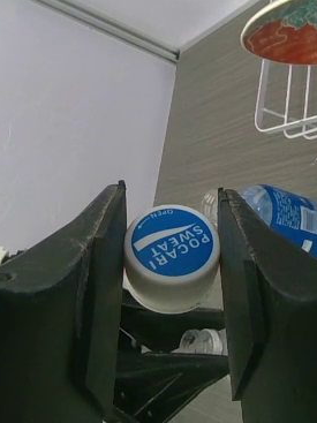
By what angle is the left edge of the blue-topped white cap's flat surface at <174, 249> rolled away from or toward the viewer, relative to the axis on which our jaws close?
toward by 5°

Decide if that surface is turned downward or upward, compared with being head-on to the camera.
up

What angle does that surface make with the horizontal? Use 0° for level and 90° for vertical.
64°

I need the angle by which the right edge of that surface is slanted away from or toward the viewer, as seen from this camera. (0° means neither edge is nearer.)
away by 6°

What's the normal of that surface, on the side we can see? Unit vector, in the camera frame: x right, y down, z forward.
[0.06, -0.62, -0.78]

